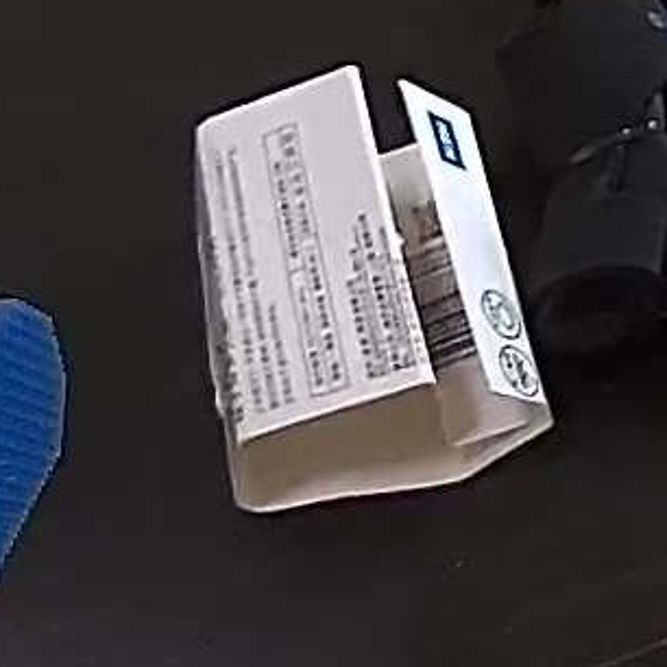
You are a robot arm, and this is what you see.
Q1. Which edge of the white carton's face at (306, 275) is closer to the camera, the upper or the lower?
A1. the lower edge

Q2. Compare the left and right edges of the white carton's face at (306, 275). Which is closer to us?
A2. the right edge

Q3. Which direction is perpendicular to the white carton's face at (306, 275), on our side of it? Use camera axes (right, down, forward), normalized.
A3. x=-0.35, y=-0.38, z=-0.85

